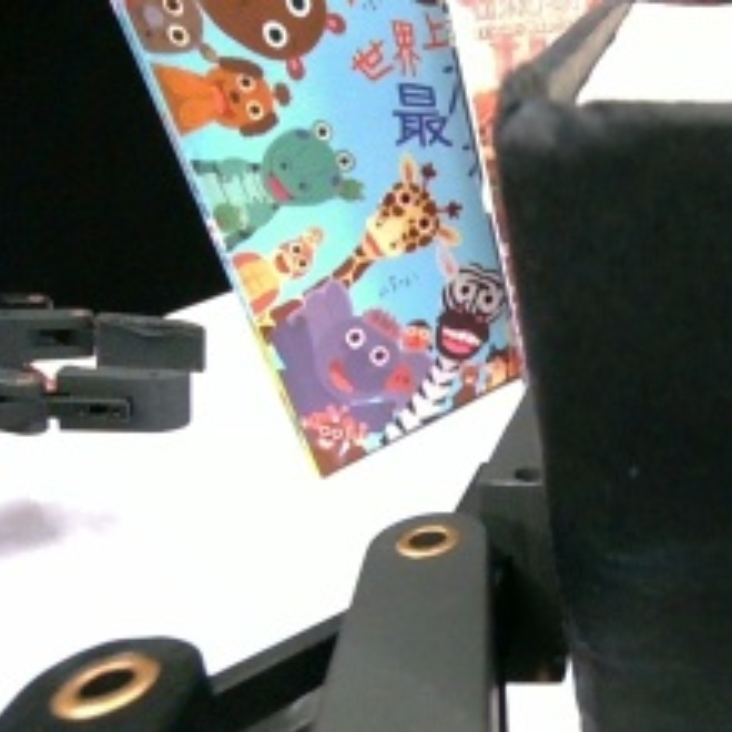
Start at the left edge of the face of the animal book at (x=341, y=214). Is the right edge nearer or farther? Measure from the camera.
Farther.

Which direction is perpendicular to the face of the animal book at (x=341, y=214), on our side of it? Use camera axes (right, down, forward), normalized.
(0.43, 0.26, -0.86)

